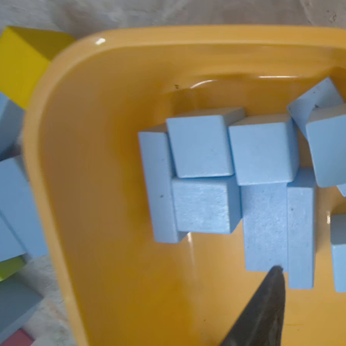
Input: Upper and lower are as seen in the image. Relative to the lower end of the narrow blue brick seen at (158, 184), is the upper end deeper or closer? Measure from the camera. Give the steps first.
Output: Ends: upper (154, 124); lower (163, 246)
Axis, lower to upper (right, down, forward): (-0.09, -0.93, -0.36)
Result: closer
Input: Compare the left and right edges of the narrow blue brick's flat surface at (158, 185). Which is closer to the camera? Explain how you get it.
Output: Normal (right, down, forward): (-0.58, 0.35, -0.73)
Result: right
